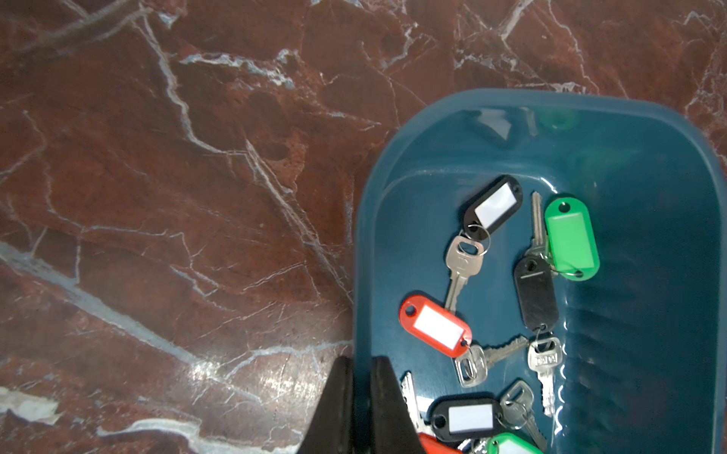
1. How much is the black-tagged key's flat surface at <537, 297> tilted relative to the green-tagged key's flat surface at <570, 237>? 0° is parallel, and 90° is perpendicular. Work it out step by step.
Normal (right, down, forward): (0.02, 0.10, -1.00)
Other normal: (-0.31, -0.03, -0.95)
Result: 20 degrees
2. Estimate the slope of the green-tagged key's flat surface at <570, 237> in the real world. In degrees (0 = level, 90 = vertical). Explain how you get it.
Normal (right, down, forward): (-0.31, -0.03, -0.95)
Up: (0.20, 0.04, -0.98)
Result: 30 degrees
